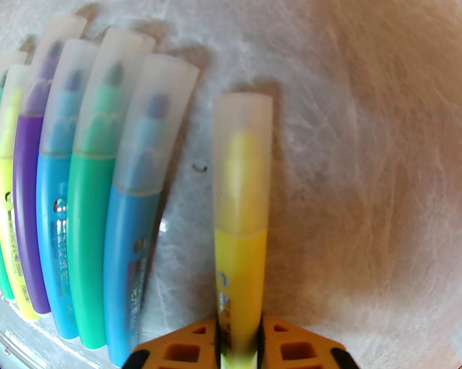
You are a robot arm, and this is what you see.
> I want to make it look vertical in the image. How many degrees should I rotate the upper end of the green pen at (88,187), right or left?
turn it left by 6°
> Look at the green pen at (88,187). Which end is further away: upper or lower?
lower
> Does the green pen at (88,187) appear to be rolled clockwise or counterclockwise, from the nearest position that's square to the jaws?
clockwise
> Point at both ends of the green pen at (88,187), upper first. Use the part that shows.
(130,30) and (95,349)
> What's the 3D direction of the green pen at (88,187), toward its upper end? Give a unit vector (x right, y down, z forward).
[0.28, -0.94, -0.19]
